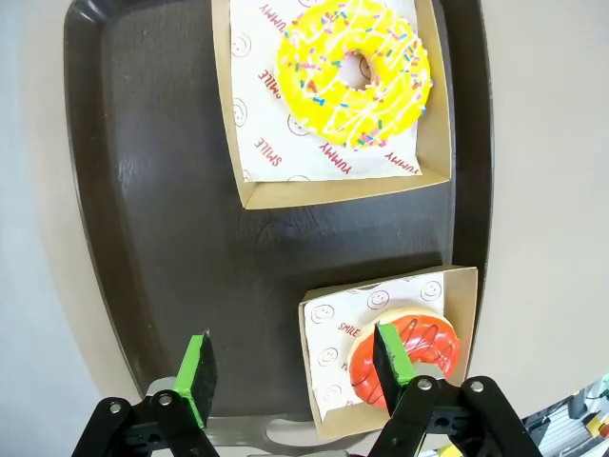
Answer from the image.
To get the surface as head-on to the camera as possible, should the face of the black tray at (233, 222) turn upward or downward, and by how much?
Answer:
Turn it up by 15 deg
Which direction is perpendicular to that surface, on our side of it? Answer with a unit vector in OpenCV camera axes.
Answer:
x=0.07, y=0.27, z=-0.96
